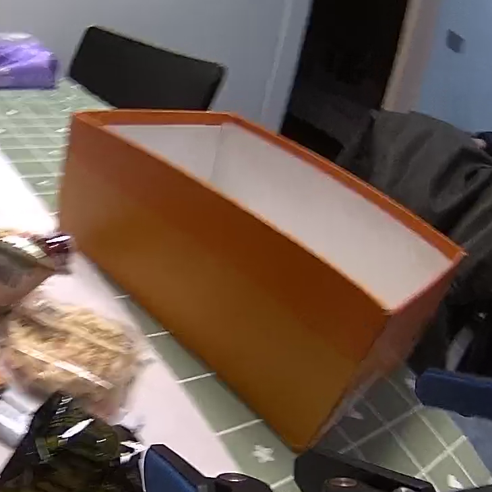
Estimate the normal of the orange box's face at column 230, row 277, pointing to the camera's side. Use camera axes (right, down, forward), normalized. (-0.58, 0.18, -0.79)
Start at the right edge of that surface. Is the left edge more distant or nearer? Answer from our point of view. more distant
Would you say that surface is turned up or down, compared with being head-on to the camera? down
